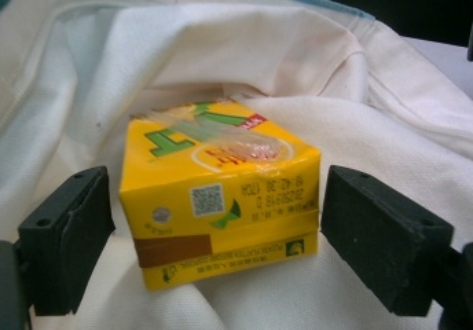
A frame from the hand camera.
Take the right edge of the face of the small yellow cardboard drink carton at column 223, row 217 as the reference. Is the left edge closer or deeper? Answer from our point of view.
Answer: Closer.
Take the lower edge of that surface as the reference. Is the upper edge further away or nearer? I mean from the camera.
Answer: Nearer.
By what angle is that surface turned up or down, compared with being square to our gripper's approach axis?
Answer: Down by 1°.
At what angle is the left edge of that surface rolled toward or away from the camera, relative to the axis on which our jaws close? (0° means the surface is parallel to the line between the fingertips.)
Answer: Toward by 8°.
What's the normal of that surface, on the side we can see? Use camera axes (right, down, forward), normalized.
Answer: x=0.29, y=0.31, z=-0.90
